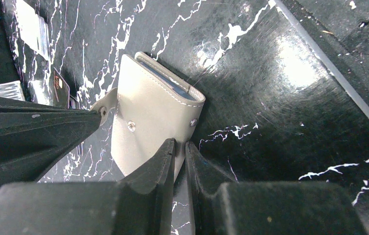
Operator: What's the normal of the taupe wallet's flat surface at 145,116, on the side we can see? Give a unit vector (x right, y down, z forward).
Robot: x=-0.66, y=0.23, z=-0.71
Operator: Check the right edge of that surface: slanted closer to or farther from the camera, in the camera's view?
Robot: Closer.
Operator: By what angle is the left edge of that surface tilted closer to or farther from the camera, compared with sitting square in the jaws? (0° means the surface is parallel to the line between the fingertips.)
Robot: Farther by 42 deg.
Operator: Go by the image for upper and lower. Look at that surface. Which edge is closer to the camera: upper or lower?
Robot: Upper.
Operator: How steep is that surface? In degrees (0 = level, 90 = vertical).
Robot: 2 deg.
